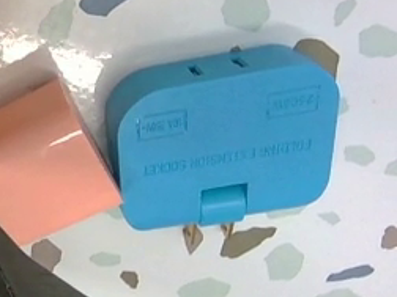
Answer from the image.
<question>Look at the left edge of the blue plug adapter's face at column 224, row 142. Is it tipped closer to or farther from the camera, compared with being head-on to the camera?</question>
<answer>closer</answer>
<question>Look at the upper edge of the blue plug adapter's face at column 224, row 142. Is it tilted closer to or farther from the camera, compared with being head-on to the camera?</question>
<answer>closer</answer>
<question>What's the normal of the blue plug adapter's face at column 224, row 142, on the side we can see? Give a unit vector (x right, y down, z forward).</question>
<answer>(0.33, 0.52, -0.79)</answer>
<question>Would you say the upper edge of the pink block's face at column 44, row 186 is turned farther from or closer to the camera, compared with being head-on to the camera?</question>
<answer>closer</answer>
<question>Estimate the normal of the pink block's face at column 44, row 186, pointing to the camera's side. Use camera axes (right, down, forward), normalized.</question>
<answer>(0.33, 0.51, -0.80)</answer>
